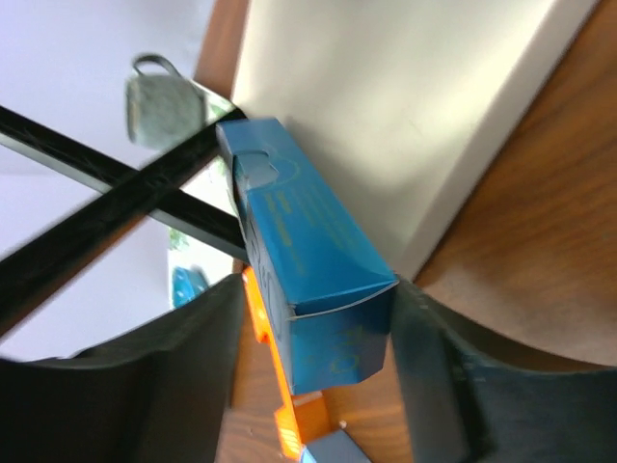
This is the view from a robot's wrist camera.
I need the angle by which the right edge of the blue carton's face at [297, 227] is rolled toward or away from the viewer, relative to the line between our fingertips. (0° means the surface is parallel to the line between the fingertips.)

away from the viewer by 2 degrees

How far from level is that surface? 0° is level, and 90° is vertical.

78 degrees

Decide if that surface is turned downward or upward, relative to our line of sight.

upward

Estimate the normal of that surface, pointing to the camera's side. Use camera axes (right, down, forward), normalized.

x=0.02, y=-0.82, z=-0.57

